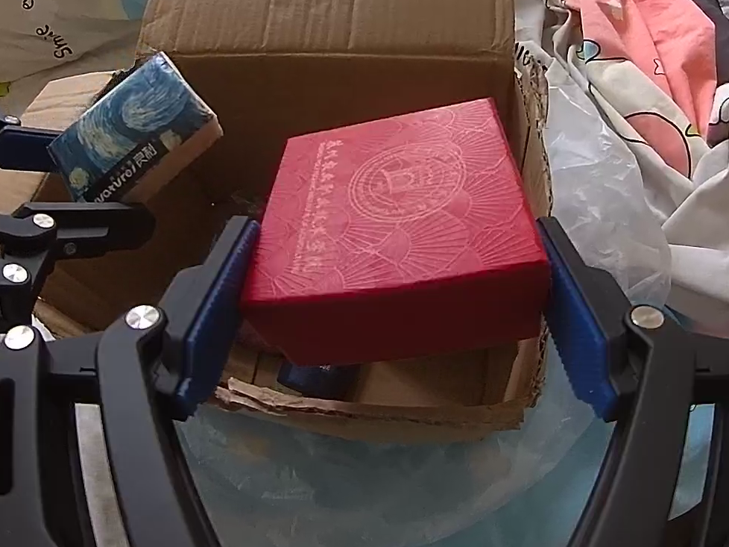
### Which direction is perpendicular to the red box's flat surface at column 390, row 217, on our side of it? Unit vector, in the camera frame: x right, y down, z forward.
[-0.26, -0.60, -0.76]

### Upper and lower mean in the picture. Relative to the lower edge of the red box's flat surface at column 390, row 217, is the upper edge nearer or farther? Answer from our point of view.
farther

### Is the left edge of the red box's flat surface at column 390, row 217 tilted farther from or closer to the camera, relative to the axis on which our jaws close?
farther from the camera

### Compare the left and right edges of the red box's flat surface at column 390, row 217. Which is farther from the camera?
the left edge

